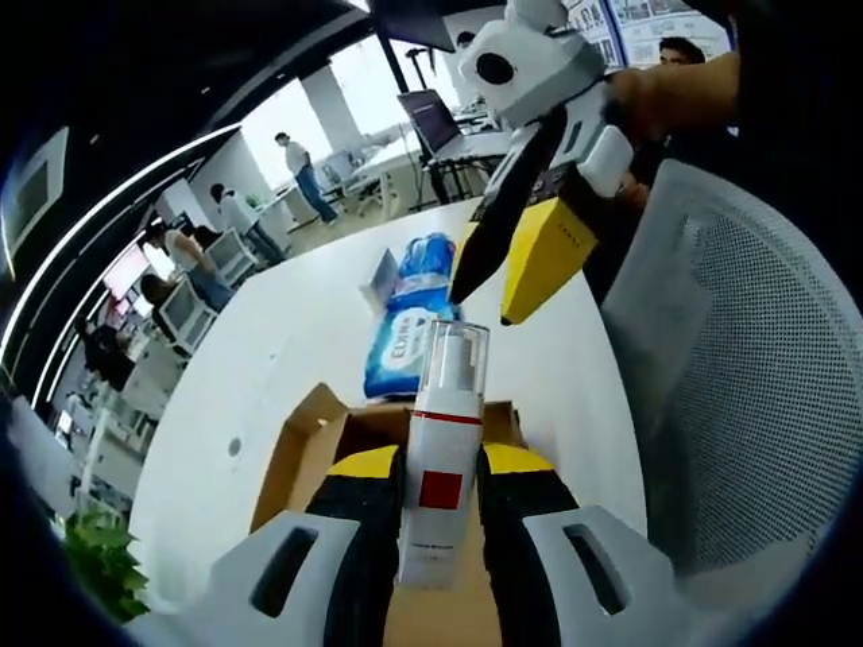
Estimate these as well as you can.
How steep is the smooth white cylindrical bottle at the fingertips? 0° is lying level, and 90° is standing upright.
19 degrees.
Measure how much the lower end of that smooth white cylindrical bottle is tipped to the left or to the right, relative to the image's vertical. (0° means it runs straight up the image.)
To the left by 7 degrees.
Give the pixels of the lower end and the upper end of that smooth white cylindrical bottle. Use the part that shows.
(424, 590) and (457, 320)
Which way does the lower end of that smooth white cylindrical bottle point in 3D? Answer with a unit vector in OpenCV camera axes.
[-0.13, 0.92, -0.38]
